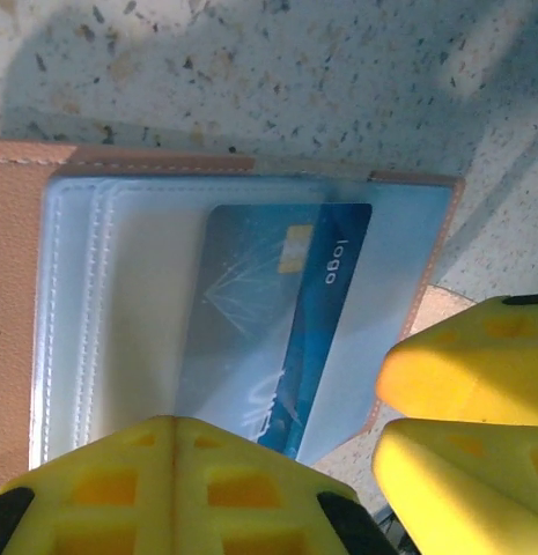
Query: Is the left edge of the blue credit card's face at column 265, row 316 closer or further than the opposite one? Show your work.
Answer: Normal (right, down, forward): x=0.73, y=0.34, z=-0.59
Result: Closer
